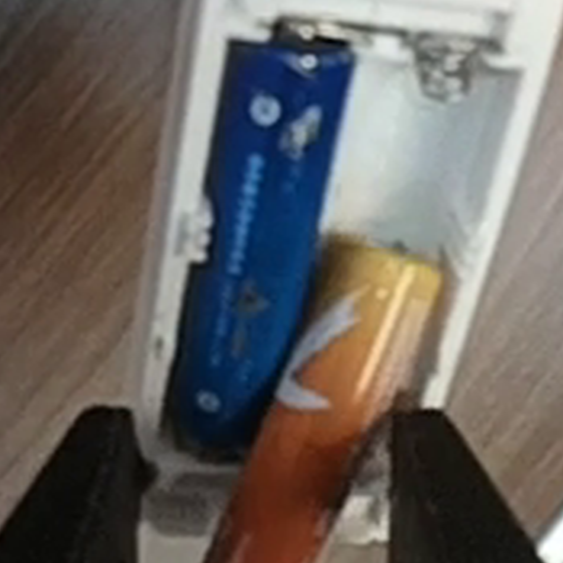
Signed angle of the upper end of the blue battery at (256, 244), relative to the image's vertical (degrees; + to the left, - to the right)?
-11
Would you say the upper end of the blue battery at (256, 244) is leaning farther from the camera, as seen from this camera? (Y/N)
N
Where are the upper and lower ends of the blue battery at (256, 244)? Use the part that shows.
(297, 32) and (213, 456)
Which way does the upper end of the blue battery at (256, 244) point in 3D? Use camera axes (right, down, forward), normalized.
(0.17, -0.83, -0.53)
